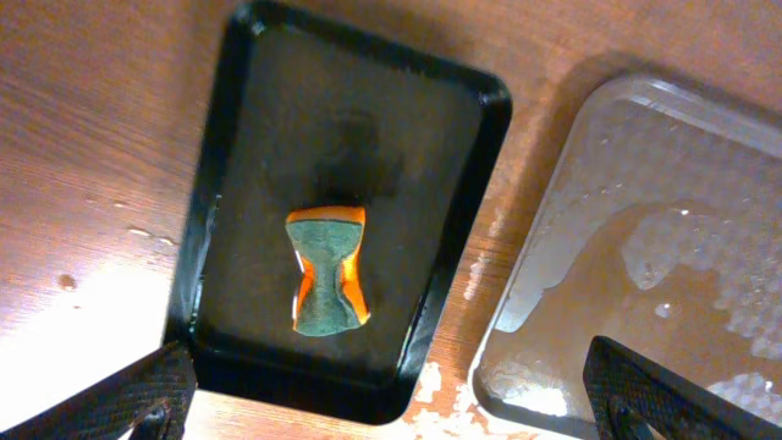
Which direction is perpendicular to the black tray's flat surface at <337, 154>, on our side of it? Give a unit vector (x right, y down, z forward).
(0.08, 0.23, -0.97)

